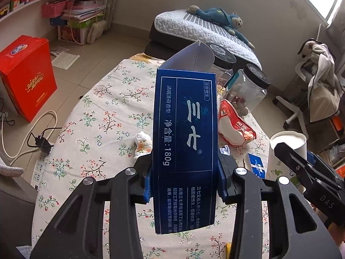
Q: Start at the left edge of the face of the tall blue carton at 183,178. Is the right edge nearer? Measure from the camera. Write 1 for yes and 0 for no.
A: 0
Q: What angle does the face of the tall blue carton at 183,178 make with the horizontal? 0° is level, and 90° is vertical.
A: 39 deg
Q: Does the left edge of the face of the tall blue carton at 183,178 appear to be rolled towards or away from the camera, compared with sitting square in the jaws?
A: towards
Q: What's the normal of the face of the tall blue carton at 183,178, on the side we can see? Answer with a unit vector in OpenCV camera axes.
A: [0.09, 0.06, -0.99]
